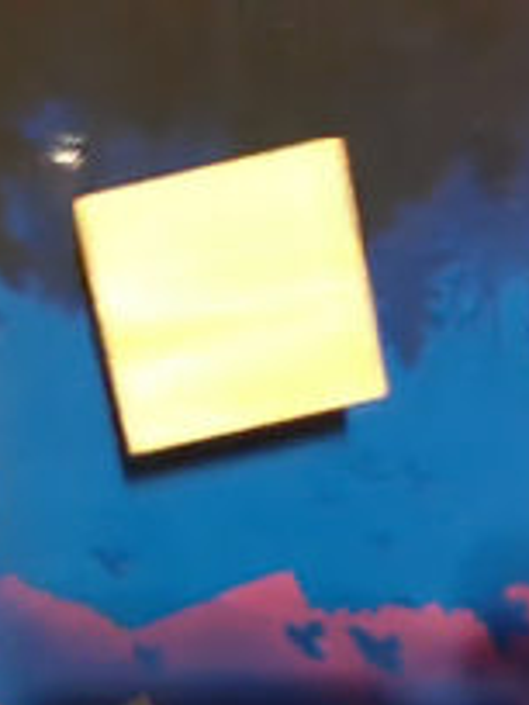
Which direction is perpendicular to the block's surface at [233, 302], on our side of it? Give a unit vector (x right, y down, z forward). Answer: (0.13, -0.02, -0.99)
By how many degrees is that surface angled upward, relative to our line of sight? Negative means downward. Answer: 3
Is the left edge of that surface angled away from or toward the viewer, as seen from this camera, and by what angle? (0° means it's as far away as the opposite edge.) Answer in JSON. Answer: {"direction": "toward", "degrees": 6}
